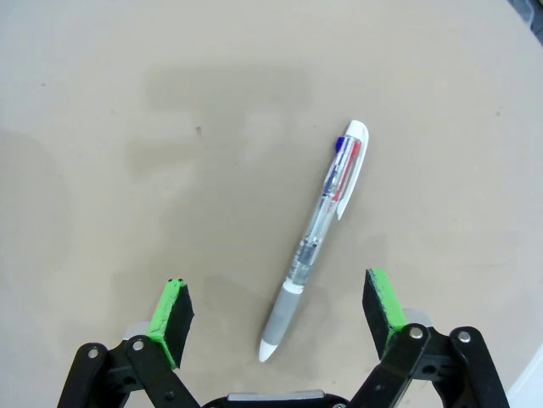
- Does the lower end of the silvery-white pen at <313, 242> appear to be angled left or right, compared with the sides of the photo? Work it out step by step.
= Ends: lower <259, 360>; upper <362, 122>
Result: Left.
